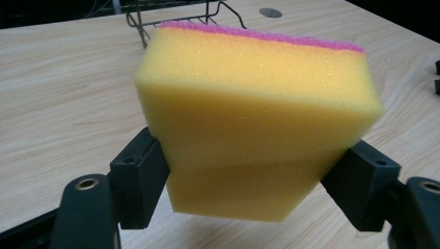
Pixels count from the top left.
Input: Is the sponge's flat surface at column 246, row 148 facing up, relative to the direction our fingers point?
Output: nope
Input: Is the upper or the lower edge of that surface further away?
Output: lower
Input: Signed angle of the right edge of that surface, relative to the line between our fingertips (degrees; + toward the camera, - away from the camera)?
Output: 5
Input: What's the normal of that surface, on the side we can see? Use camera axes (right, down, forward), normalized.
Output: (-0.08, 0.77, -0.63)
